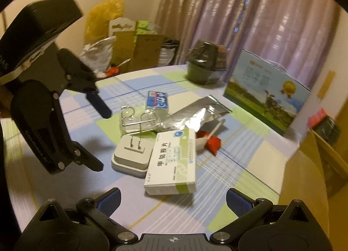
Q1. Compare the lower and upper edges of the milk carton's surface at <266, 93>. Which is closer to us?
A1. the upper edge

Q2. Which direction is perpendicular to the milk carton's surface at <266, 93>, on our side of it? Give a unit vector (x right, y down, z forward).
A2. (-0.62, 0.34, -0.71)

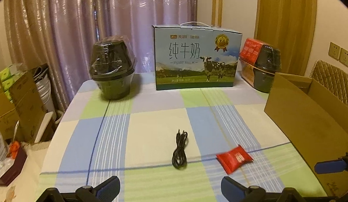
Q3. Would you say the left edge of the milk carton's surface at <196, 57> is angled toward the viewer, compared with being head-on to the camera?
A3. yes

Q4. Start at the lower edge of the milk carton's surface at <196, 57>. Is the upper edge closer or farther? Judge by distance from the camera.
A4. closer

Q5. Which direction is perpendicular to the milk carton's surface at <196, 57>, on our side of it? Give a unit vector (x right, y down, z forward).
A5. (0.20, 0.50, -0.84)

